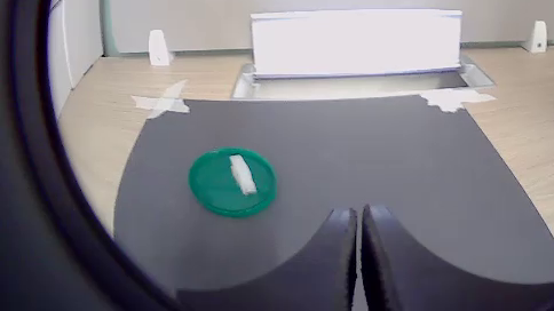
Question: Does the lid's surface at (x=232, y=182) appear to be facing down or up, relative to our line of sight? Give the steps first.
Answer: Normal (right, down, forward): (-0.11, -0.73, -0.67)
Result: up

